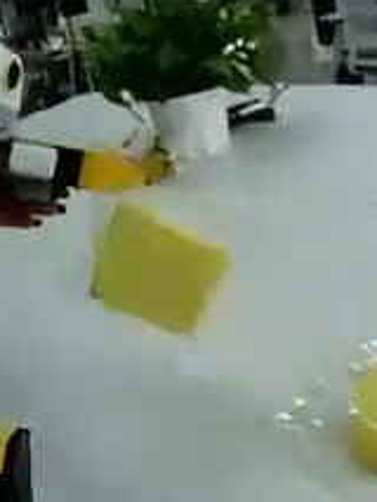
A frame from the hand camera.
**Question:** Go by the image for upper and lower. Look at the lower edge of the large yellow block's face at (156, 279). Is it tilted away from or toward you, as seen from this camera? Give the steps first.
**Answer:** Normal (right, down, forward): (-0.10, 0.19, -0.98)
Result: away

